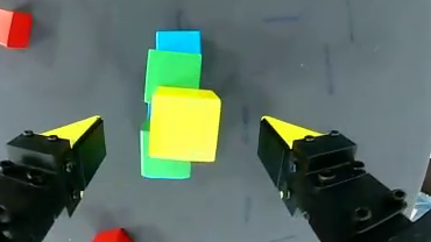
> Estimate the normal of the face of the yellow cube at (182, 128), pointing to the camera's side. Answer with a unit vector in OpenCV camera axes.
x=0.13, y=0.26, z=-0.96
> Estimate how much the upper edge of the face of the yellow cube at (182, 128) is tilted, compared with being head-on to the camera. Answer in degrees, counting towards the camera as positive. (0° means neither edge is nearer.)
17
